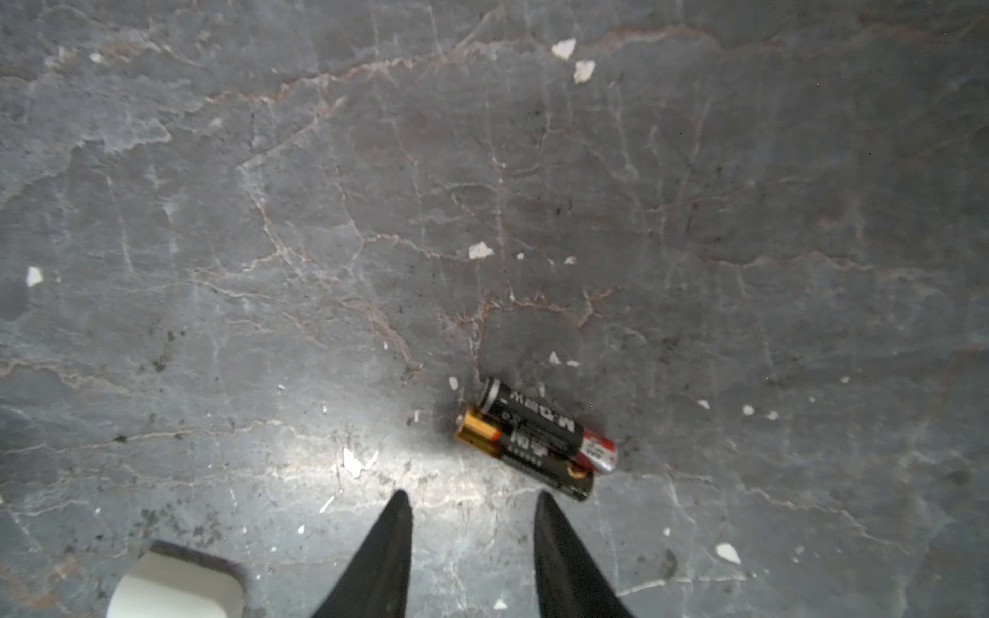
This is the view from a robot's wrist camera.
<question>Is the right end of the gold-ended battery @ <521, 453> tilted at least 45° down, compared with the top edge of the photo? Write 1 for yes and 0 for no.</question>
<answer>0</answer>
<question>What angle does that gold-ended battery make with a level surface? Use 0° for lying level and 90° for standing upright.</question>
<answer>1°</answer>
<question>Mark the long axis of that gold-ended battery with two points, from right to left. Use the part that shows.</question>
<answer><592, 488> and <457, 421></answer>
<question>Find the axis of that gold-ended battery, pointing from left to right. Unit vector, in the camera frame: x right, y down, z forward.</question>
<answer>(0.90, 0.42, 0.07)</answer>
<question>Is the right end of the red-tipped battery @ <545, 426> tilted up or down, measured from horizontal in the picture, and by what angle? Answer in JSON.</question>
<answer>{"direction": "down", "degrees": 26}</answer>
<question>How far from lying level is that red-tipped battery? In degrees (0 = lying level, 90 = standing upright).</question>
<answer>4°</answer>
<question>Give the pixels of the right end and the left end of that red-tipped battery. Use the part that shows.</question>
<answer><617, 462> and <481, 394></answer>
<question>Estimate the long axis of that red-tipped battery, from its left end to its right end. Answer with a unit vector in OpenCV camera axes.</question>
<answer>(0.91, 0.42, 0.02)</answer>
